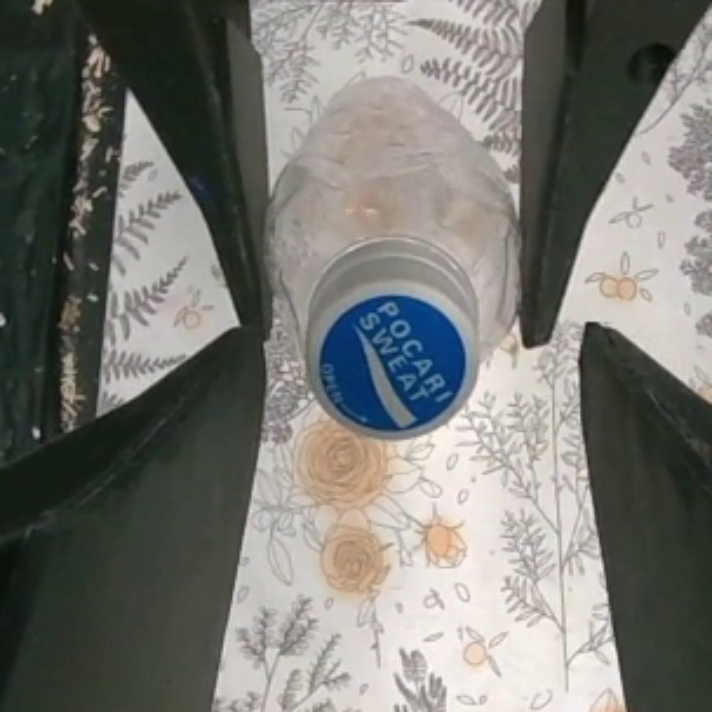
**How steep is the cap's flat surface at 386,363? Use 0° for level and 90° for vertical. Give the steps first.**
Normal (right, down, forward): x=-0.03, y=0.37, z=-0.93
Up: x=-0.06, y=-0.02, z=-1.00
Result: 23 deg.

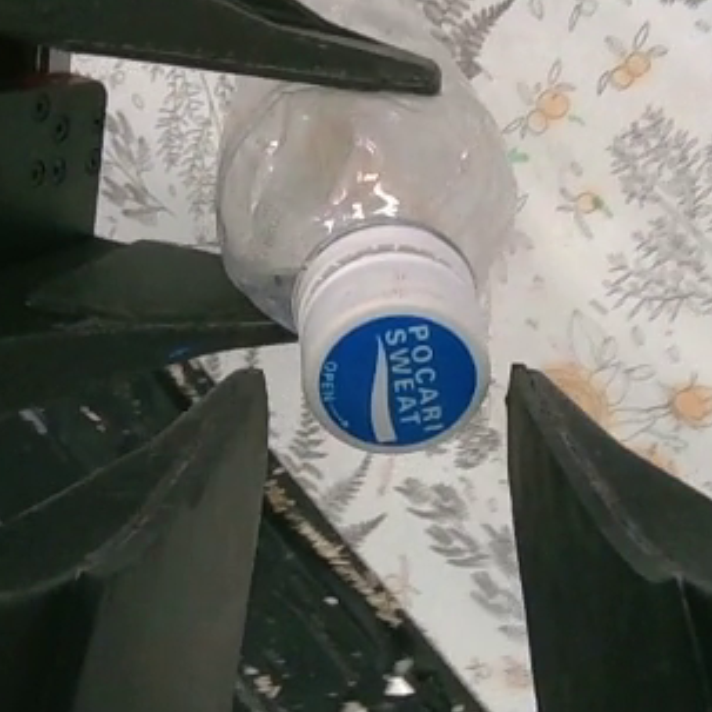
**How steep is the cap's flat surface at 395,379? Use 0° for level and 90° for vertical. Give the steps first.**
Normal (right, down, forward): x=-0.02, y=0.51, z=-0.86
Up: x=-0.36, y=0.09, z=-0.93
Result: 32 deg.

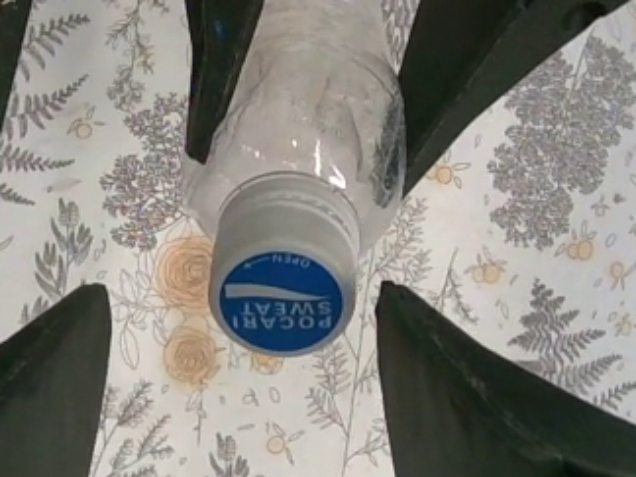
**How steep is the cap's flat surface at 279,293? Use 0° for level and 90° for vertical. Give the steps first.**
Normal (right, down, forward): x=0.00, y=0.53, z=-0.84
Up: x=0.29, y=0.01, z=-0.96
Result: 35 deg.

